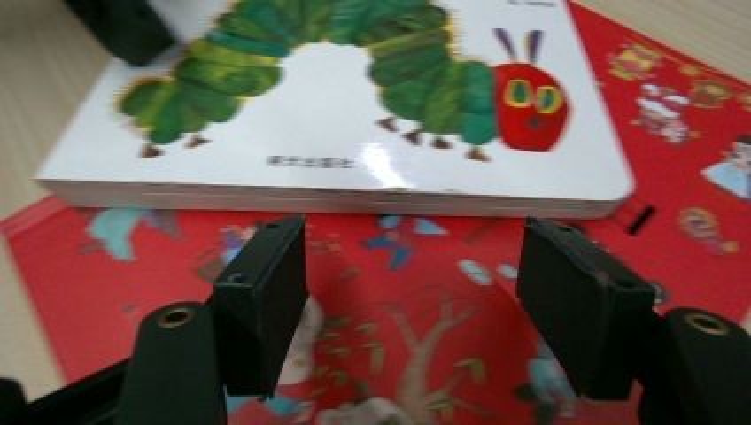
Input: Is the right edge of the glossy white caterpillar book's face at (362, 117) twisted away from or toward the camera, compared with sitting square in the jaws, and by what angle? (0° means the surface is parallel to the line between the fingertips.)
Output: 0 deg
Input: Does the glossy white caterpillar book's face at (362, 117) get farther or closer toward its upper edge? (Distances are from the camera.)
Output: Farther
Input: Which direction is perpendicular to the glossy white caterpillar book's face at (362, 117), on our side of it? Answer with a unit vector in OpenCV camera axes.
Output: (0.01, -0.51, -0.86)
